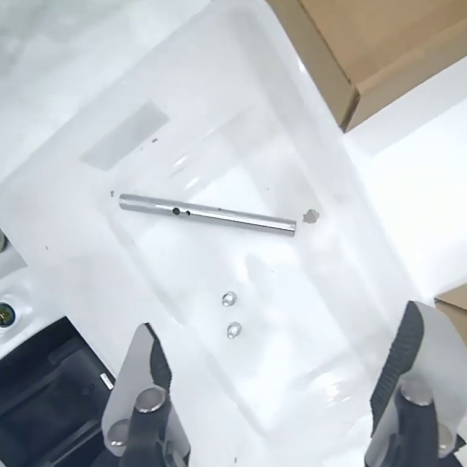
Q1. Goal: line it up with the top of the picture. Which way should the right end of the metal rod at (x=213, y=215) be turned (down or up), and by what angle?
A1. Turn it up by 9 degrees

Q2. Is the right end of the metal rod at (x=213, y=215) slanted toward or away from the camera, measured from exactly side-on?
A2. Toward

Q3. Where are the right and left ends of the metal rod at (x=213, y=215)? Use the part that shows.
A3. (x=295, y=229) and (x=118, y=200)

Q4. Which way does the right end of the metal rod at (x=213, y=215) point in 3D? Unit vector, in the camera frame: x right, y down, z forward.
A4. x=0.97, y=0.15, z=-0.21

